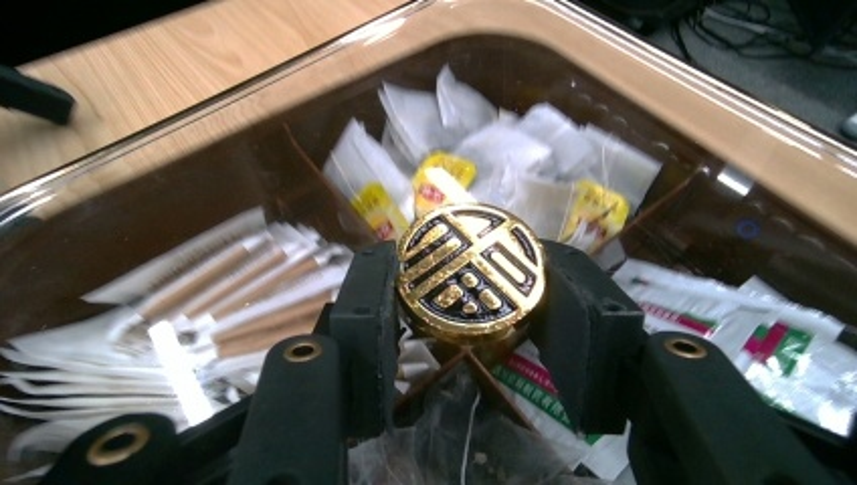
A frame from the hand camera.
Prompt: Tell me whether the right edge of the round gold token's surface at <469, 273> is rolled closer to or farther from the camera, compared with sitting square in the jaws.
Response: closer

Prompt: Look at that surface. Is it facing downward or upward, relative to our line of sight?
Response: up

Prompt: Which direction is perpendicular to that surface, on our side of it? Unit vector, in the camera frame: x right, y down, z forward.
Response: x=-0.13, y=-0.50, z=-0.85

